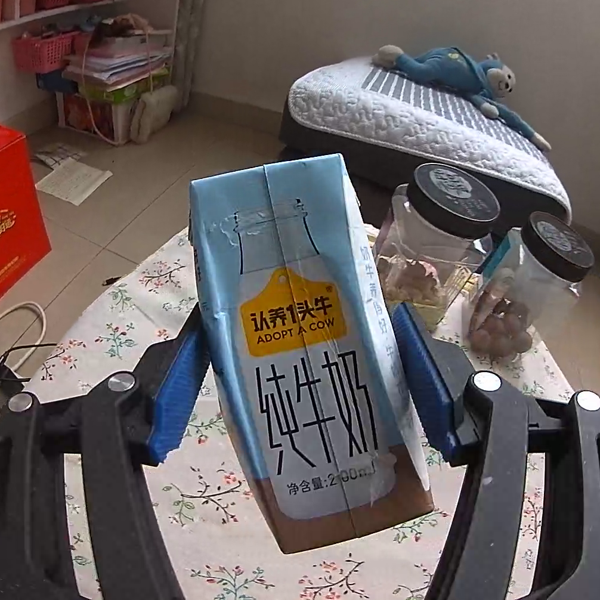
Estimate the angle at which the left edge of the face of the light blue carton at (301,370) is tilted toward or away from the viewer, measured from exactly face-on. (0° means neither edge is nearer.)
toward by 2 deg
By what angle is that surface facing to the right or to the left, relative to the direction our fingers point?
right by 2 deg
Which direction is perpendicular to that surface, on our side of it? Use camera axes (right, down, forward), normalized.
(0.03, -0.14, -0.99)
